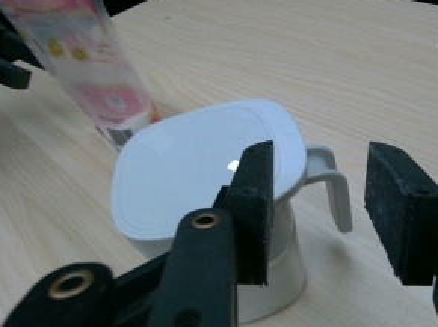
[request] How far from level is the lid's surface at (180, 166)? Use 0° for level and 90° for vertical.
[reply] 2 deg
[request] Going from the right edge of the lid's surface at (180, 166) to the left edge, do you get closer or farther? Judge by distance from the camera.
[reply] farther
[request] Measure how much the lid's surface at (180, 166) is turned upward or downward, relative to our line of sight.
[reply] 42 deg up
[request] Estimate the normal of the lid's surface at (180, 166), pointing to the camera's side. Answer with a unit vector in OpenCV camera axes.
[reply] x=-0.25, y=-0.64, z=-0.73
